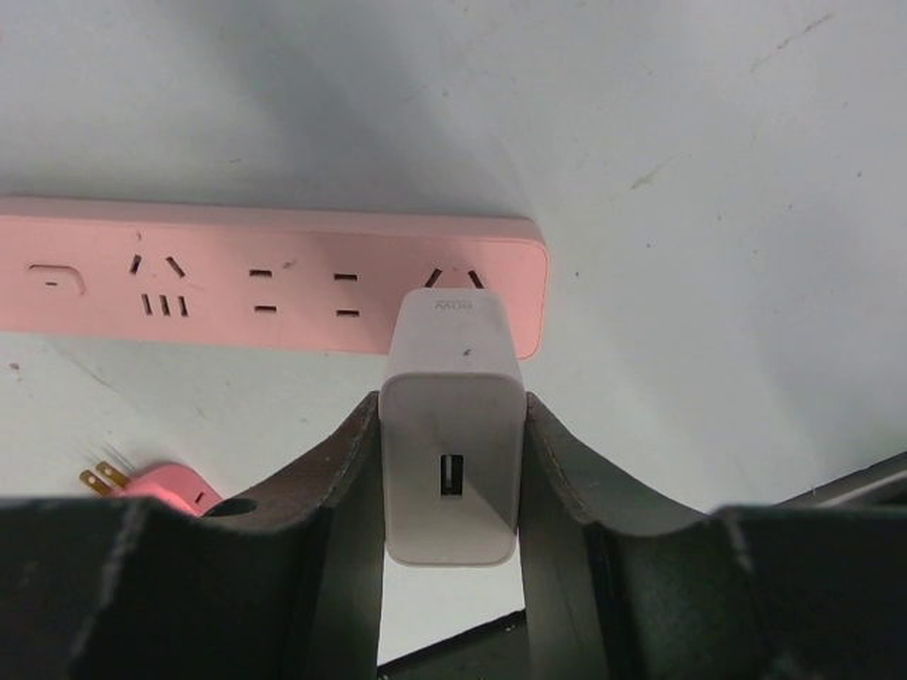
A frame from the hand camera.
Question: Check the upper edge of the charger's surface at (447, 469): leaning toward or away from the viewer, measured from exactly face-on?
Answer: toward

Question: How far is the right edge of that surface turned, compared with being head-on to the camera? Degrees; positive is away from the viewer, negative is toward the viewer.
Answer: -1

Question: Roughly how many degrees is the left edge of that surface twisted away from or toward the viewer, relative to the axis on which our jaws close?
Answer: toward by 1 deg

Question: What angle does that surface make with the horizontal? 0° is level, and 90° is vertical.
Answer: 10 deg

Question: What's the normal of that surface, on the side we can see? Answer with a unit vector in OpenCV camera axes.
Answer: x=0.00, y=0.32, z=-0.95

